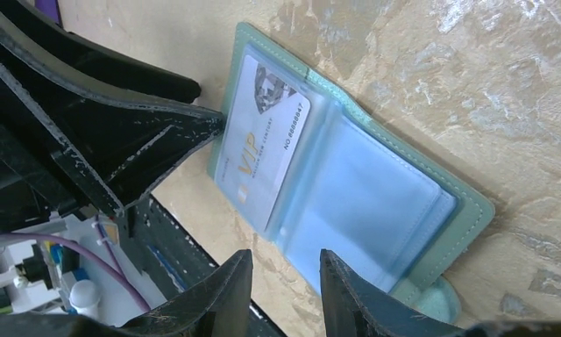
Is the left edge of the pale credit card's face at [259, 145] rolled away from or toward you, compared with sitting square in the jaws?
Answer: away
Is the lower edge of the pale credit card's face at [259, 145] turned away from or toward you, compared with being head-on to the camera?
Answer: away
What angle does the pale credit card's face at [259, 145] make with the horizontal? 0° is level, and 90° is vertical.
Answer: 3 degrees
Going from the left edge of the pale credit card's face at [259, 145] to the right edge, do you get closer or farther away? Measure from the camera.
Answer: closer
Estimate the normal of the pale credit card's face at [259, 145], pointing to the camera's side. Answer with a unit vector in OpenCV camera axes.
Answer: (-0.75, 0.14, -0.65)
